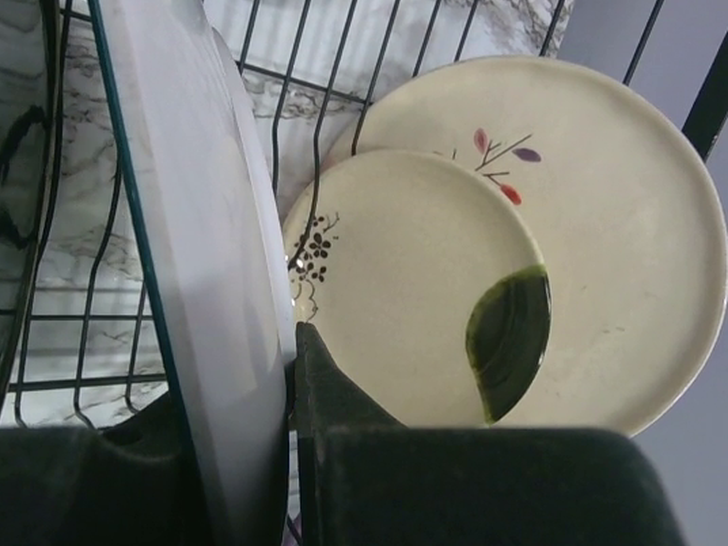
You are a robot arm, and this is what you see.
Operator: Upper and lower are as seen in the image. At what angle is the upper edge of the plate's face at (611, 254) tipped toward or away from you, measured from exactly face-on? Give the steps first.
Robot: Normal (right, down, forward): x=-0.45, y=0.11, z=-0.89
Result: 5 degrees toward me
